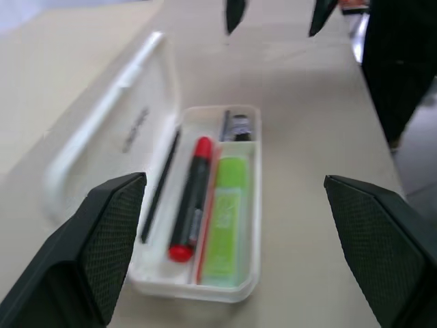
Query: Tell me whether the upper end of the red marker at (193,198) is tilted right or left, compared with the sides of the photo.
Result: right
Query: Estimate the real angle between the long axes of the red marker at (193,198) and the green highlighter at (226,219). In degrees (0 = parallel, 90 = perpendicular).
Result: 4 degrees
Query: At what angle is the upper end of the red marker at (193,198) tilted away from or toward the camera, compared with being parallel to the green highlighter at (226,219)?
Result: 4 degrees away
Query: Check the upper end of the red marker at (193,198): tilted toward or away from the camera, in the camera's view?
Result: away
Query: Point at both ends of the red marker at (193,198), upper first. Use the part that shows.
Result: (206,137) and (180,262)
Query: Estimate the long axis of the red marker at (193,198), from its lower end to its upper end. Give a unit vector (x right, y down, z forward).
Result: x=0.11, y=-0.72, z=0.69
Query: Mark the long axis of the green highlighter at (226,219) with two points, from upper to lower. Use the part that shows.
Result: (234,157) and (218,286)
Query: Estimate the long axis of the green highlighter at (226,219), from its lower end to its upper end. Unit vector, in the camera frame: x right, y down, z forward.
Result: x=0.13, y=-0.76, z=0.63
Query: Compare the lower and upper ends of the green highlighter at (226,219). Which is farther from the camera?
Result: upper
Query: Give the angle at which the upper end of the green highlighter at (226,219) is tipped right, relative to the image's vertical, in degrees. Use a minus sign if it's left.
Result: 7
